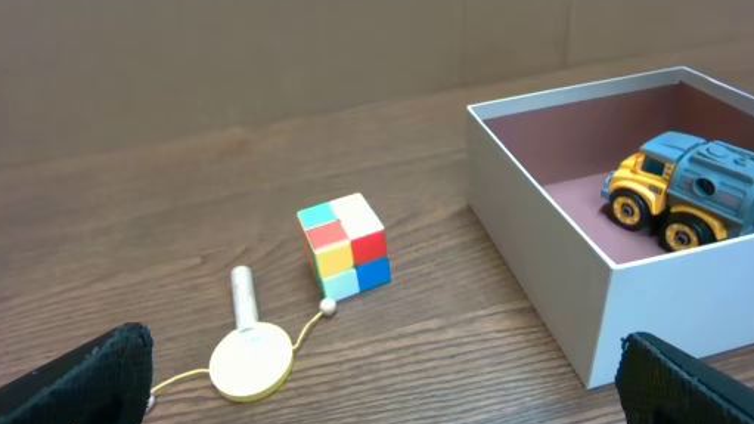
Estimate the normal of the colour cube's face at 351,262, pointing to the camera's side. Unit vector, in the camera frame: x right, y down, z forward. x=0.36, y=0.54, z=-0.77
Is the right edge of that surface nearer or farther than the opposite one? farther
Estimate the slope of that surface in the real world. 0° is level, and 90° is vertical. 89 degrees
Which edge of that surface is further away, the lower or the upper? lower
